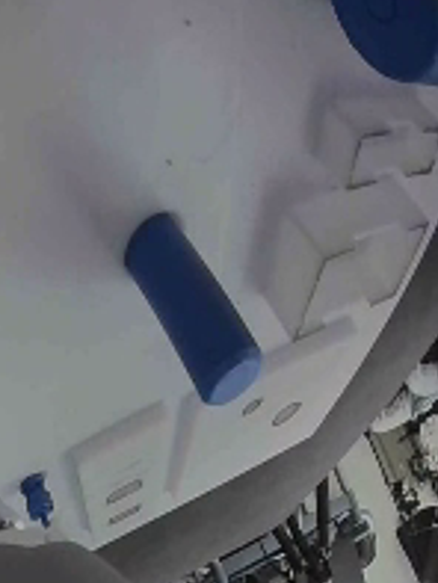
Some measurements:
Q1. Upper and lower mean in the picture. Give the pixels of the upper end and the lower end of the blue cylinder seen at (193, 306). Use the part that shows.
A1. (137, 226) and (242, 391)

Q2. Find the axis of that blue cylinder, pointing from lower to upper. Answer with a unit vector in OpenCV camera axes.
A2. [-0.57, -0.69, 0.44]

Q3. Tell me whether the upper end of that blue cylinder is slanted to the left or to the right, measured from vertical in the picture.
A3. Left

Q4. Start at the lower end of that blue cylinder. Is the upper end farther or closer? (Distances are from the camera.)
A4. Farther

